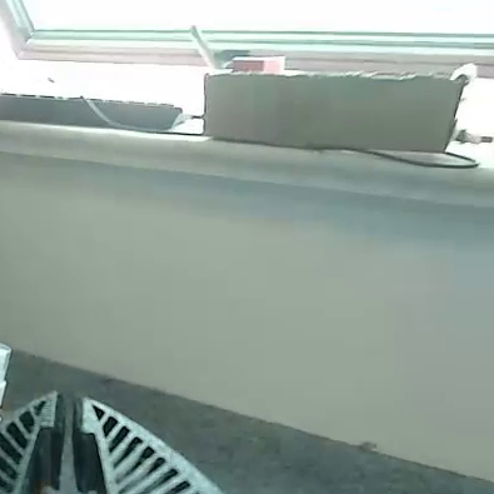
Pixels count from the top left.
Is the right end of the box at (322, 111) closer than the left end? Yes
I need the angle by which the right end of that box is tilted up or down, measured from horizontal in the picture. 3 deg down
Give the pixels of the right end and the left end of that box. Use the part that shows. (456, 118) and (203, 106)
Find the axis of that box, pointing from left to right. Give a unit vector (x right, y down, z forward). x=0.94, y=0.18, z=-0.29
